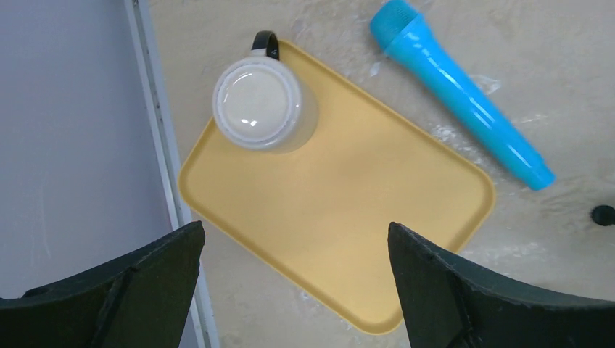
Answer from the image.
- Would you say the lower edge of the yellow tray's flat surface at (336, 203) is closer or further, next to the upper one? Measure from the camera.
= further
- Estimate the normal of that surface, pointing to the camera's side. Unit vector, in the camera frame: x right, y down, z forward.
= x=-0.16, y=0.09, z=-0.98
